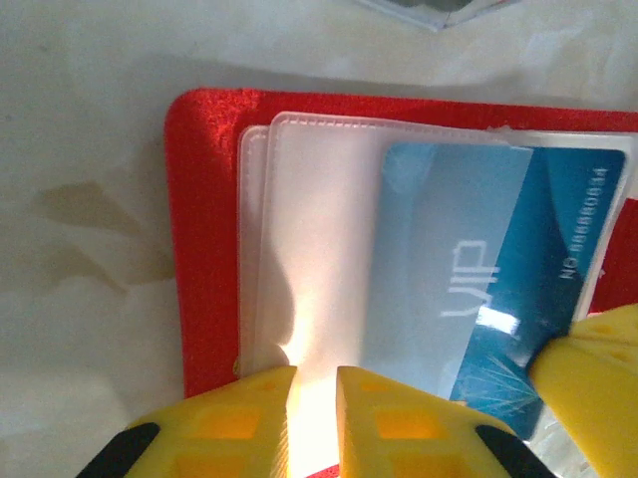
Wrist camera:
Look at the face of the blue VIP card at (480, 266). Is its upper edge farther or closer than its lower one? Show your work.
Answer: Normal (right, down, forward): x=0.04, y=0.41, z=-0.91
Result: closer
